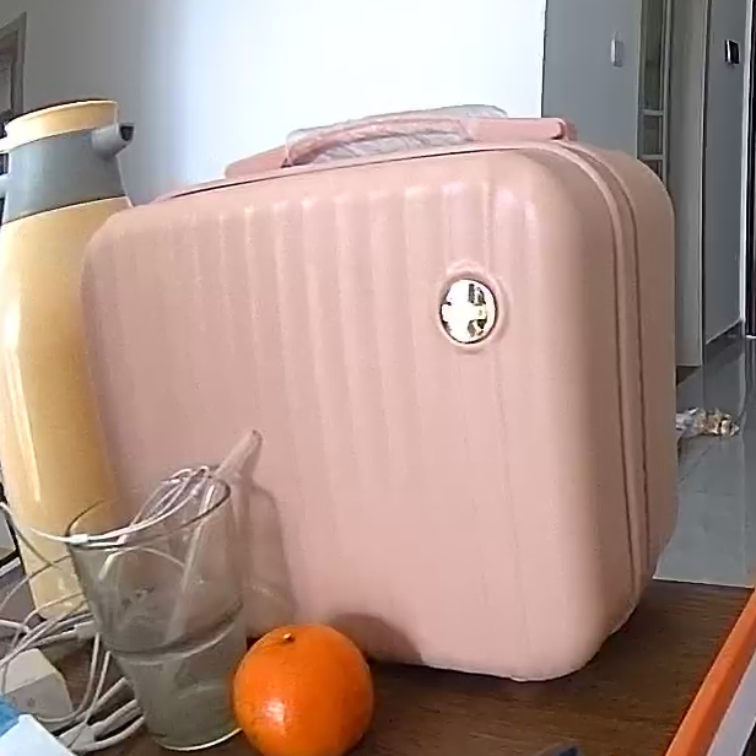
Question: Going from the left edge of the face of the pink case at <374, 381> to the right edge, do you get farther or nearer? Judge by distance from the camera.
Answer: Nearer

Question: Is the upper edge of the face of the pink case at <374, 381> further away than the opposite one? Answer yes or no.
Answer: No

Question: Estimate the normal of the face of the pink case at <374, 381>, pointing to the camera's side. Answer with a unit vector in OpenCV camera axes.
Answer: (-0.53, 0.25, -0.81)

